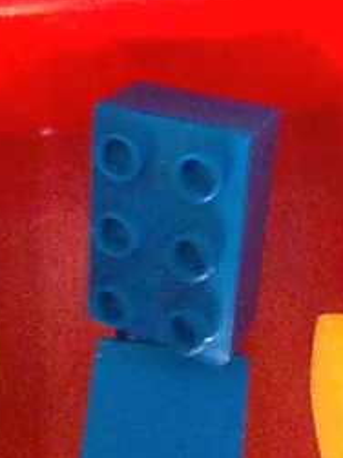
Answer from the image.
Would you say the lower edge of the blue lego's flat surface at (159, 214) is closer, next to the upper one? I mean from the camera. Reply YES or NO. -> NO
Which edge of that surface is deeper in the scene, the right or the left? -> Left
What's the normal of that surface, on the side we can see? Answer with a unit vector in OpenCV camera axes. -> (-0.17, 0.44, -0.88)
